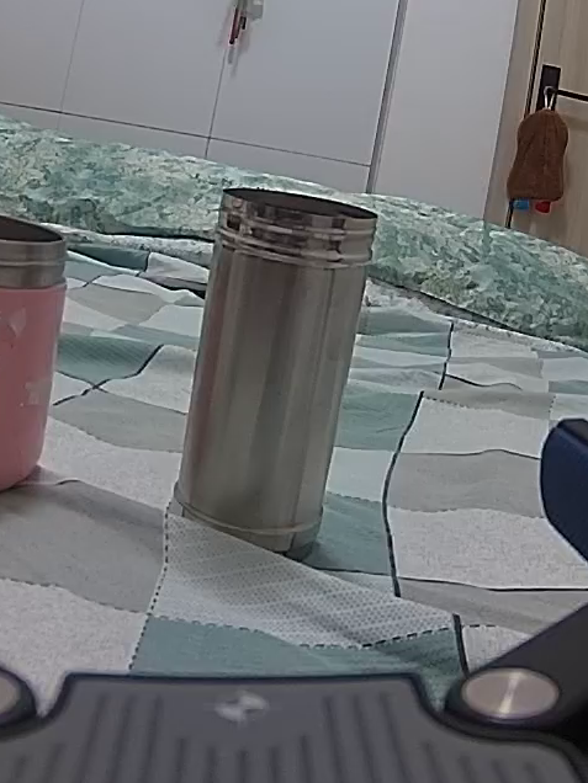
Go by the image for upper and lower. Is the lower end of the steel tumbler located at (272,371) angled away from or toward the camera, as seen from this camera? away
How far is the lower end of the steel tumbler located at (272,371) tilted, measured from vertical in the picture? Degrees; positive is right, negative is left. -9
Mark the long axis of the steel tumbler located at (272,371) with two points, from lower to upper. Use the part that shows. (243,547) and (299,194)
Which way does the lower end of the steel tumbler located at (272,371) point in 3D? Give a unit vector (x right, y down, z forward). [-0.16, 0.96, 0.25]
